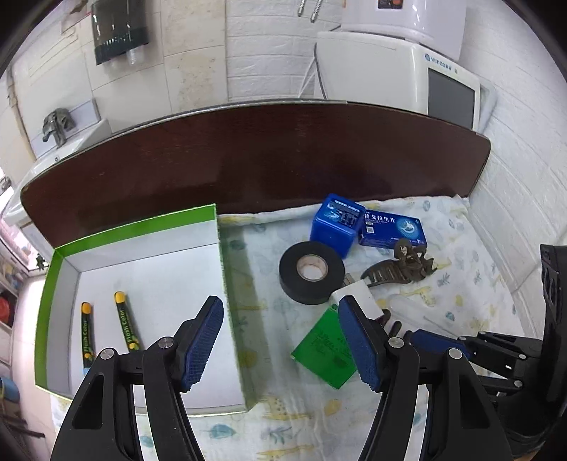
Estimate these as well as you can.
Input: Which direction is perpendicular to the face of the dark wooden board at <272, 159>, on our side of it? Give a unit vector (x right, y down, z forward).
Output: (0.20, 0.73, -0.65)
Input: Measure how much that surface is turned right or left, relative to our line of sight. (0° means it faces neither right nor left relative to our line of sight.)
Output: Right by 10 degrees.
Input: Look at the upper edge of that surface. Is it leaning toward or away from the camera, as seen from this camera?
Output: Toward the camera.
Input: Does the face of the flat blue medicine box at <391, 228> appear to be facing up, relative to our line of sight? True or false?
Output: True.
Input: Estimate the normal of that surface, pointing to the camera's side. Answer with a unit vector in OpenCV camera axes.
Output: (0.02, -0.62, -0.78)
